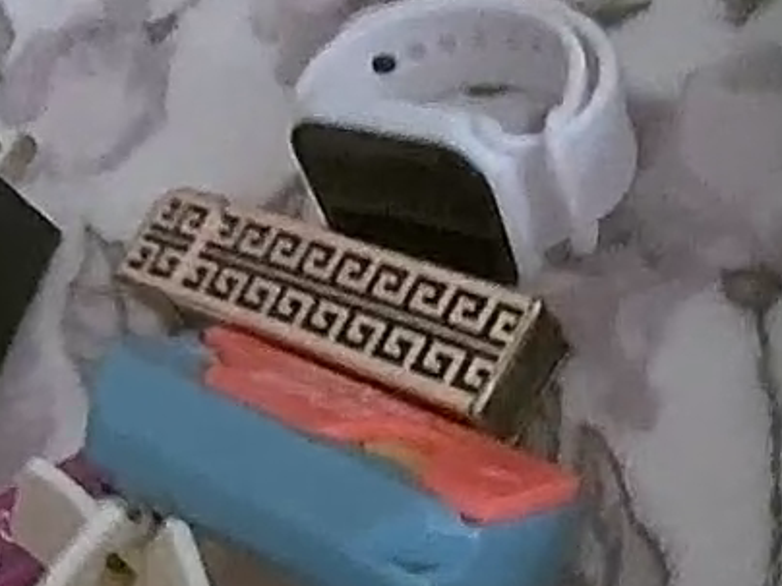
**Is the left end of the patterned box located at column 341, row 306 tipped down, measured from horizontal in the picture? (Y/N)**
N

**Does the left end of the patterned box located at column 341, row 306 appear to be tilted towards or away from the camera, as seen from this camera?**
away from the camera

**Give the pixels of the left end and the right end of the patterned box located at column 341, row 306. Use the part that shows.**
column 132, row 228 and column 549, row 390

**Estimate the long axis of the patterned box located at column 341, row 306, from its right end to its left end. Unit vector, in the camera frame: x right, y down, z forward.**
(-0.75, -0.29, 0.60)

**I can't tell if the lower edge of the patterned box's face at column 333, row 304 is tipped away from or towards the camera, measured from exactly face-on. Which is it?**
towards the camera

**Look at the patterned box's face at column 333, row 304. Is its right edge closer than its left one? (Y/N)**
Y

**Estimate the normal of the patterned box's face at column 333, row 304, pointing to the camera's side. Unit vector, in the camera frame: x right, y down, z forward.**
(-0.42, -0.48, -0.77)

